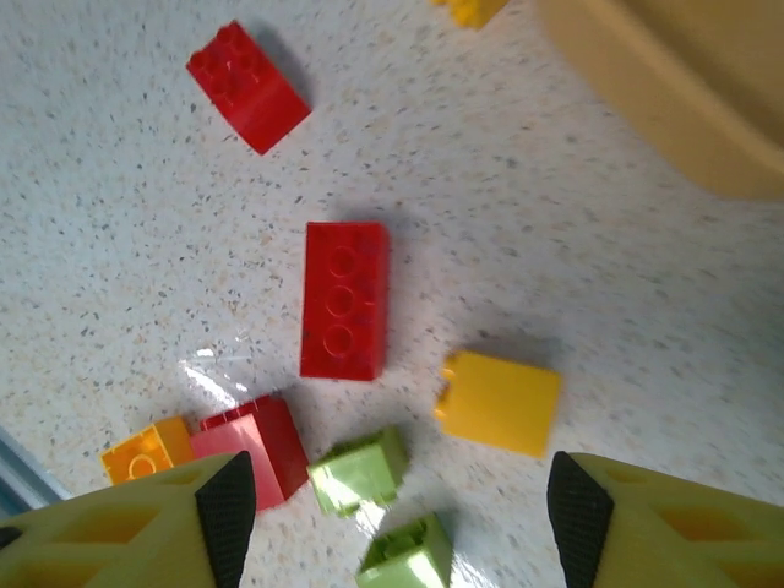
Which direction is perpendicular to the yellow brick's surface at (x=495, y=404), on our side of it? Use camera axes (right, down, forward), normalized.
x=-0.17, y=-0.05, z=-0.98

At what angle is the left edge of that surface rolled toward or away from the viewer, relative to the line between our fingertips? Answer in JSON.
{"direction": "away", "degrees": 9}

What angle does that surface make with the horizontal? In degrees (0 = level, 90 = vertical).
1°

